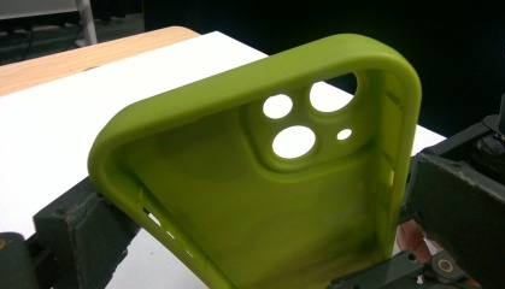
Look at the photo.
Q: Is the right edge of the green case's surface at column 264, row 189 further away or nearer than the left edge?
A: Further away.
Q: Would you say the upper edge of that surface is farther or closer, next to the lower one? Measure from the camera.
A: Closer.
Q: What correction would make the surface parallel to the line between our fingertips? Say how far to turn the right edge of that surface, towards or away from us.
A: Turn it 10° towards us.
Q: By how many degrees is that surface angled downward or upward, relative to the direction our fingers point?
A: 15° downward.
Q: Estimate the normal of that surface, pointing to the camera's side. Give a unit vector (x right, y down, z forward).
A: [0.16, 0.53, -0.83]
